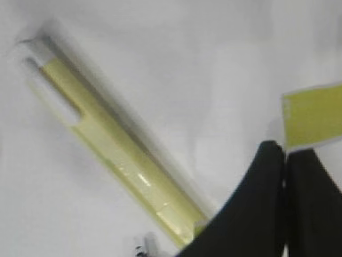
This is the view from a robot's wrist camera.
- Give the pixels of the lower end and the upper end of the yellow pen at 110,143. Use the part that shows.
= 196,235 and 18,44
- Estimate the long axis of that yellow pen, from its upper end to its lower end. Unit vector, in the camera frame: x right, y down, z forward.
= x=0.67, y=0.75, z=0.03
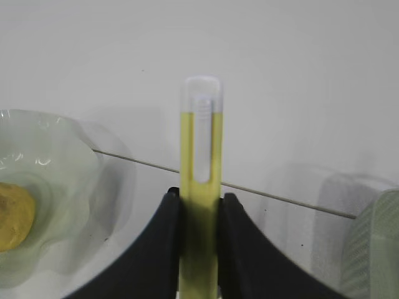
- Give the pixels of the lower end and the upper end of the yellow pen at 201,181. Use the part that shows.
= 200,298 and 201,76
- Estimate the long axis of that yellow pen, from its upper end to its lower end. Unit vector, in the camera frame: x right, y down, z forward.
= x=0.00, y=1.00, z=0.04
